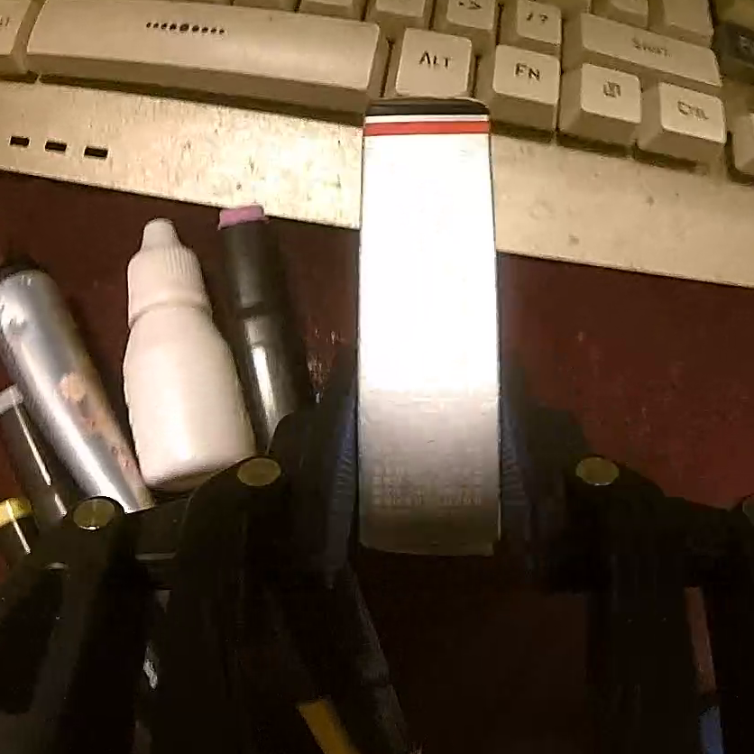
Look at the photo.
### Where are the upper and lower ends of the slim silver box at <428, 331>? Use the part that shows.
<420, 102> and <436, 558>

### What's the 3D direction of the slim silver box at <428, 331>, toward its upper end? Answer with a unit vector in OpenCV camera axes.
x=-0.02, y=-1.00, z=0.07

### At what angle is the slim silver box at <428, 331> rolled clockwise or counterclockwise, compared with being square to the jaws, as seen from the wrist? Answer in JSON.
{"direction": "CCW", "degrees": 2}

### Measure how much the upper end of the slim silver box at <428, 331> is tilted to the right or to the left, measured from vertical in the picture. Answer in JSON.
{"direction": "left", "degrees": 2}

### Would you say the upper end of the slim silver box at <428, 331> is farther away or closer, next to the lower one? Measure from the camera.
farther away

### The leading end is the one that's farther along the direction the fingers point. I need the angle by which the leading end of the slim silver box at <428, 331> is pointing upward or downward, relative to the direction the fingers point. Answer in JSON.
{"direction": "up", "degrees": 55}

